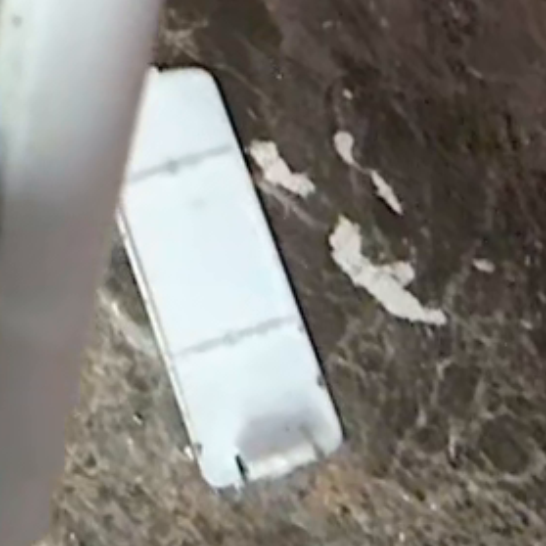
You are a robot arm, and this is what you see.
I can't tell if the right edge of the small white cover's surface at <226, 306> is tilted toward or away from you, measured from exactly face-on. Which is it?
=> Away
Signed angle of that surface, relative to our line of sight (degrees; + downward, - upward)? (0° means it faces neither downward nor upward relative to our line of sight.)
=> 13
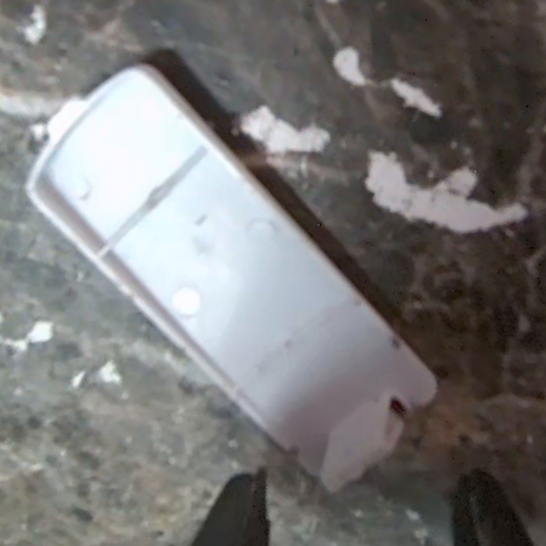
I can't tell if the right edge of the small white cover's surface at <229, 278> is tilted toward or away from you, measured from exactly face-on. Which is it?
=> Toward
